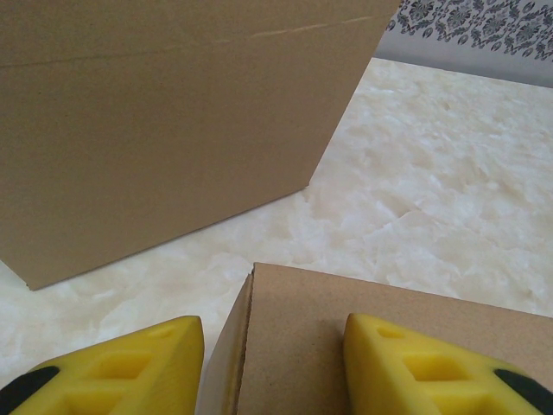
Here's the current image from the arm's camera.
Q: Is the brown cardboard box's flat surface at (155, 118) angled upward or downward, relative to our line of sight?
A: Down
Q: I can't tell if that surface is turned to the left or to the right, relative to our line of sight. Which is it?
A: Right
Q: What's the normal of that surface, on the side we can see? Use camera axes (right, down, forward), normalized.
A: (0.51, 0.75, -0.42)
